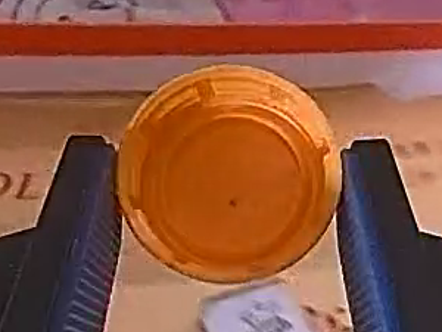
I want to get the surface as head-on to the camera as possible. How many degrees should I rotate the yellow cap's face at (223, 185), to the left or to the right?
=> 0 degrees.
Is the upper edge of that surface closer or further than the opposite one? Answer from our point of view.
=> Closer.
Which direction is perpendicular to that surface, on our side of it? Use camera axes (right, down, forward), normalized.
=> [-0.01, 0.17, -0.99]
